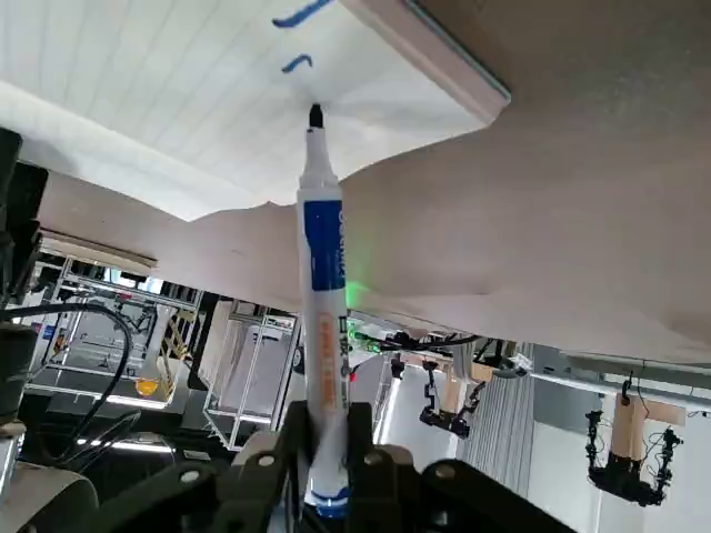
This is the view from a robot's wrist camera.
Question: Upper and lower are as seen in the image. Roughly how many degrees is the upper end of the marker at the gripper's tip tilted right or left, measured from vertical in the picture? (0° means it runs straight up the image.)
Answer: Left by 3°.

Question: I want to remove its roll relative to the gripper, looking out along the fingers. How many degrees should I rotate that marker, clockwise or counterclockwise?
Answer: Turn it clockwise by 1°.

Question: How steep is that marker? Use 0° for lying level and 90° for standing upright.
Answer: 65°.

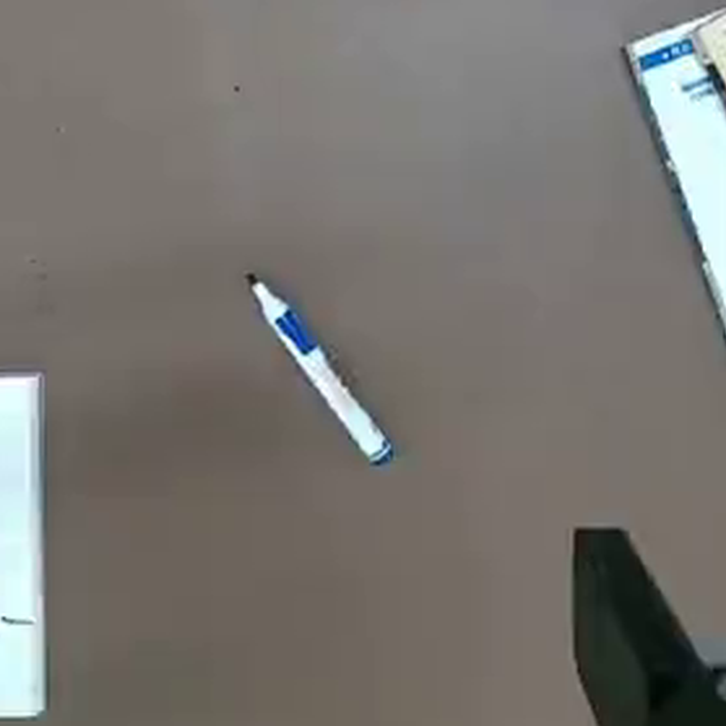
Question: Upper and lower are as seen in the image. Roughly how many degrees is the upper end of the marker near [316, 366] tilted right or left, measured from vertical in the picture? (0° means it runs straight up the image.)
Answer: Left by 36°.

